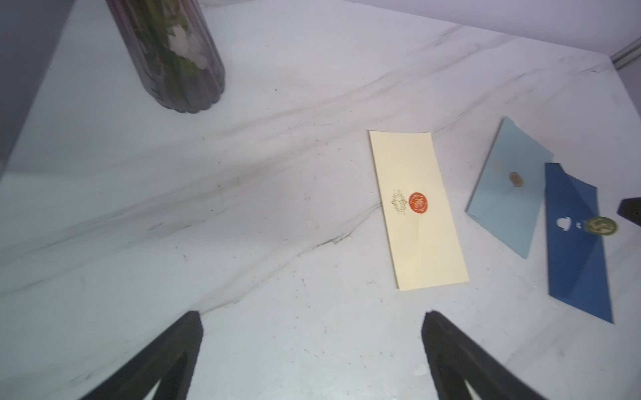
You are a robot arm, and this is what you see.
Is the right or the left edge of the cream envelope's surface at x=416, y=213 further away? Right.
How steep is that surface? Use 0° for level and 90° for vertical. 1°.
